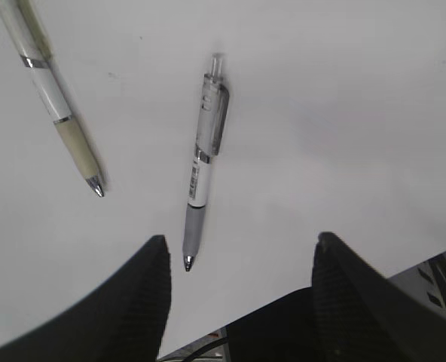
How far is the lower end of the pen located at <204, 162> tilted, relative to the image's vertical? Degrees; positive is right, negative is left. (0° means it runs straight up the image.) -9
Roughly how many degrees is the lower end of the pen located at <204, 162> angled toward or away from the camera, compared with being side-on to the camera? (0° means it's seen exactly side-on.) away by 25 degrees
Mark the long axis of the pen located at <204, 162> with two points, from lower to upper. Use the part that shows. <187, 271> and <220, 54>
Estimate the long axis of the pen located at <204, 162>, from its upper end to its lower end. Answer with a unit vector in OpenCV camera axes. x=-0.16, y=0.89, z=0.43
